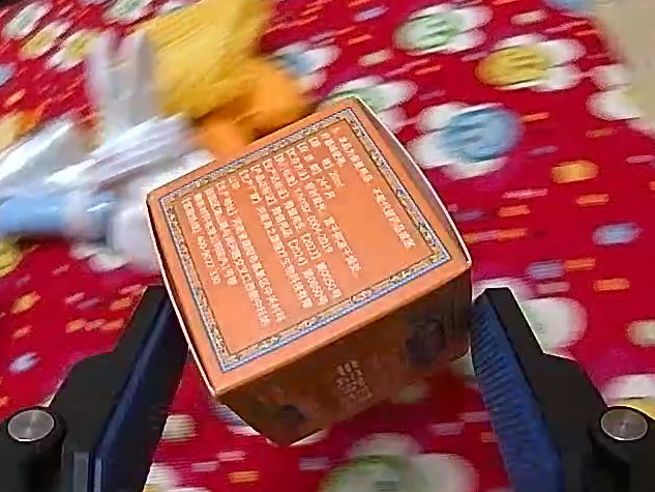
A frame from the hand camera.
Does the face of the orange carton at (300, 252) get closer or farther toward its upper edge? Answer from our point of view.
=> Farther.
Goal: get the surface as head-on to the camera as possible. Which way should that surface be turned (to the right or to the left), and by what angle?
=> Turn it 16° to the right.
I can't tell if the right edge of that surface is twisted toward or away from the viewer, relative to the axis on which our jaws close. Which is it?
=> Toward the viewer.
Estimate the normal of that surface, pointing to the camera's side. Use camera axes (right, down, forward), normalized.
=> [-0.20, -0.47, -0.86]
